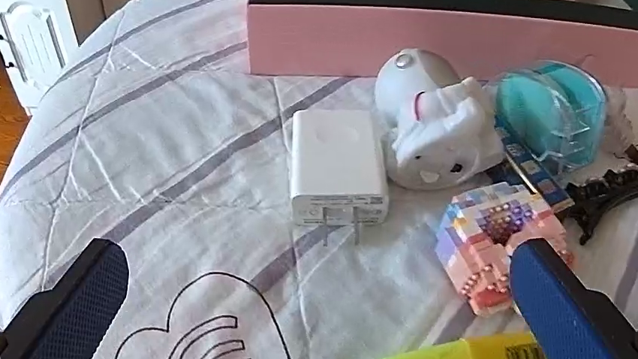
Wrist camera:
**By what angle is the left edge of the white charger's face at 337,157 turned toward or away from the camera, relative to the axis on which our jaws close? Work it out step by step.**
Normal (right, down, forward): x=-0.02, y=-0.67, z=-0.74
Line between the fingertips: x=1.00, y=0.00, z=0.02
Result: away by 2 degrees

